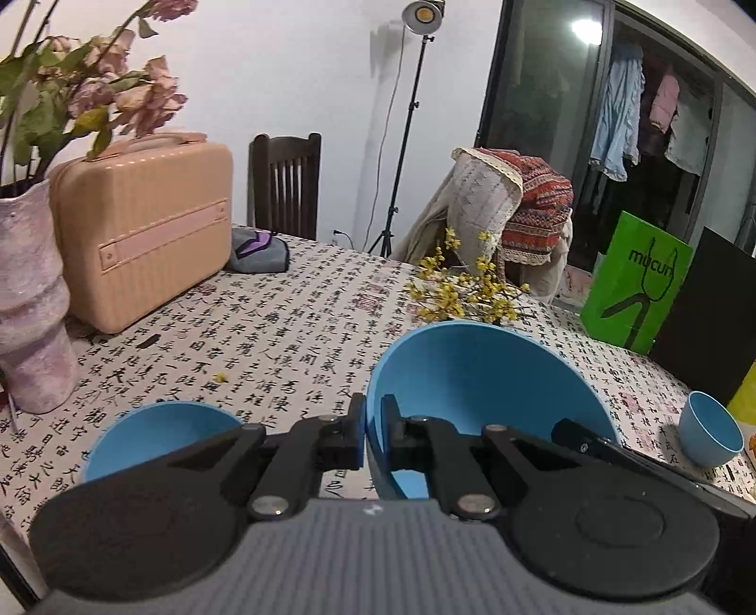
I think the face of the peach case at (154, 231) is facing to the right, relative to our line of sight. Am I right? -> yes
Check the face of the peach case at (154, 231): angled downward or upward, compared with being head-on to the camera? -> downward
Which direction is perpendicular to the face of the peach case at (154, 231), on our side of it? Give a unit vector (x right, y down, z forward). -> [0.94, 0.28, -0.18]
